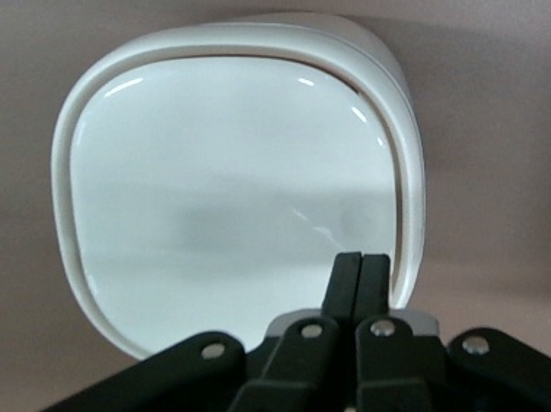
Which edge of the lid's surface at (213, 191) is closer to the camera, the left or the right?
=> The right edge.
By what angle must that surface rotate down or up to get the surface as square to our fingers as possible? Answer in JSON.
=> {"turn": "up", "degrees": 2}
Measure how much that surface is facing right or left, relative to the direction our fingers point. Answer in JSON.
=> {"direction": "right", "degrees": 1}
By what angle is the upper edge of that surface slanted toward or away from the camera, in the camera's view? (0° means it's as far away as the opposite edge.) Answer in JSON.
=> {"direction": "toward", "degrees": 21}
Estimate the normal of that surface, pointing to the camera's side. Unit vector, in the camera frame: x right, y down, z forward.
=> (-0.20, 0.37, -0.91)
